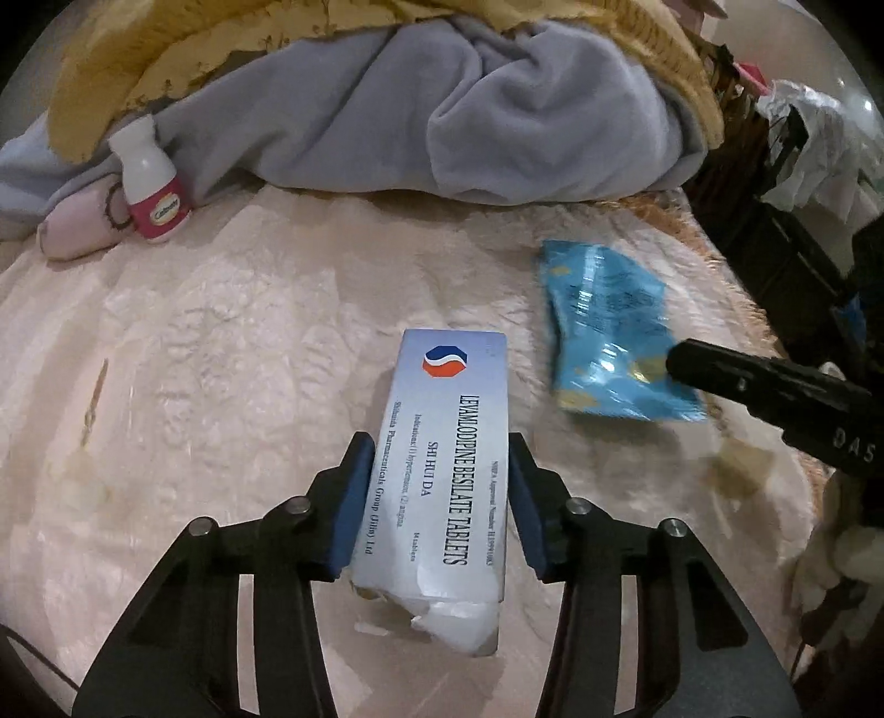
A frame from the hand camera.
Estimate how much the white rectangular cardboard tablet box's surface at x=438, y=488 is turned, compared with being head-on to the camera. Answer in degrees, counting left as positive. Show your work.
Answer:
Normal (right, down, forward): [-0.05, -0.67, -0.74]
Result: 3
